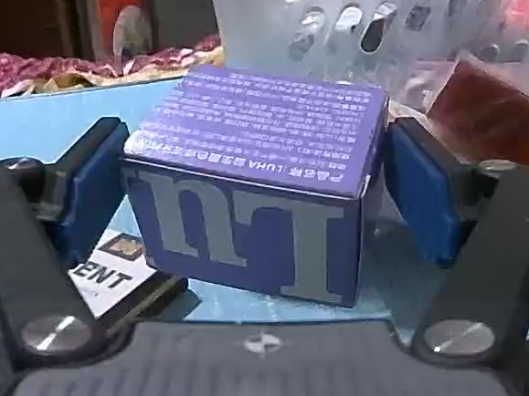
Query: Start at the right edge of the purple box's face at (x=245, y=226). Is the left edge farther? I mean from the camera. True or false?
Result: True
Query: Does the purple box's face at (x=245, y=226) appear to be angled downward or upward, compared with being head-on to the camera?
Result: Down
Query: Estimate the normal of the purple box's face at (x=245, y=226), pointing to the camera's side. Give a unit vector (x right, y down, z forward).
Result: x=-0.28, y=0.62, z=-0.73
